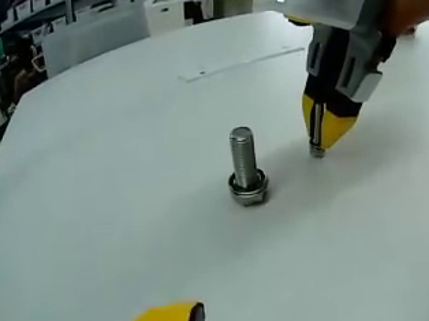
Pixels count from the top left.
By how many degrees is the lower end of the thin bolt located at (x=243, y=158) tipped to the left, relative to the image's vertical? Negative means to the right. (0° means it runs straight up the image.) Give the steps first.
Ends: lower (x=247, y=189); upper (x=240, y=127)
Result: -7
